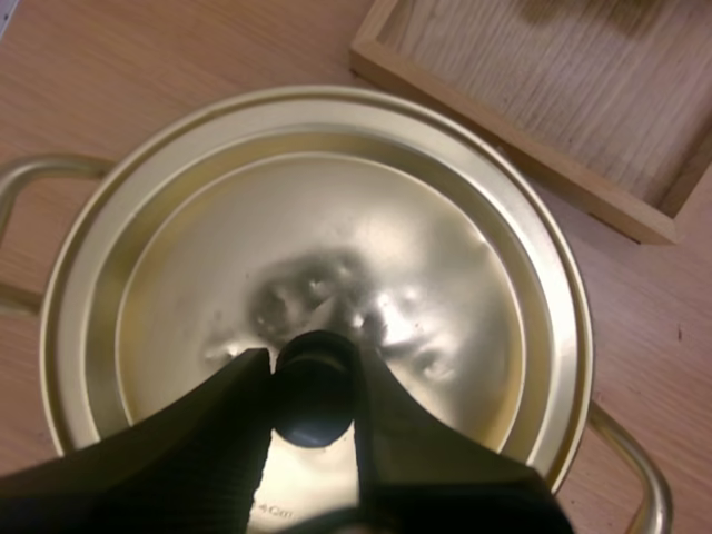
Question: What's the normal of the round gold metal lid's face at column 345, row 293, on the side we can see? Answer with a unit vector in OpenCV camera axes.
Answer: x=-0.03, y=0.08, z=-1.00

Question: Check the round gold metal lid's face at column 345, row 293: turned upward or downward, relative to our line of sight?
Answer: Down.

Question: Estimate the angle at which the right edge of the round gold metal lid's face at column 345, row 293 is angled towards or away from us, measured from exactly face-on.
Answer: 3 degrees towards.

